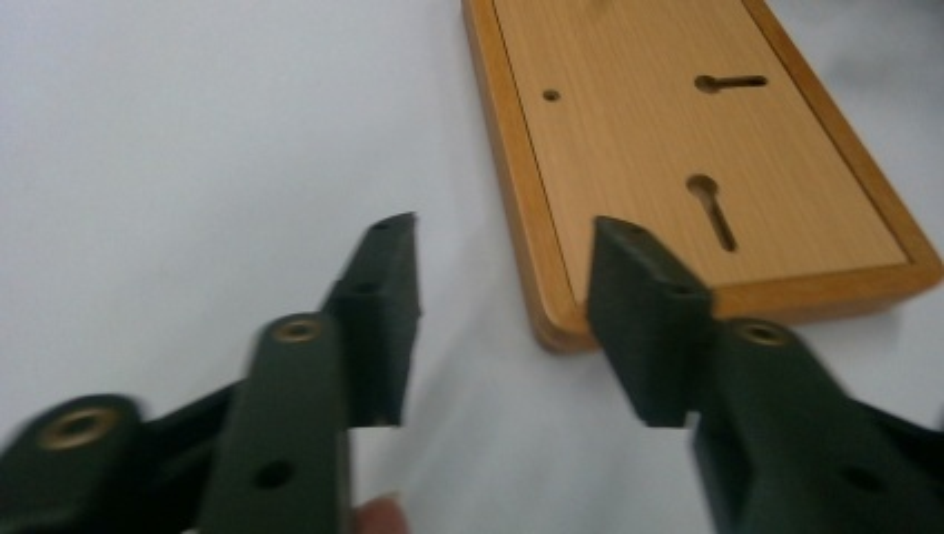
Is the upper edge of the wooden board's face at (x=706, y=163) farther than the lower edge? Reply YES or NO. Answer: YES
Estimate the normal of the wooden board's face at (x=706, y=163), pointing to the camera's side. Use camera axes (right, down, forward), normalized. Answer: [0.04, -0.46, -0.89]
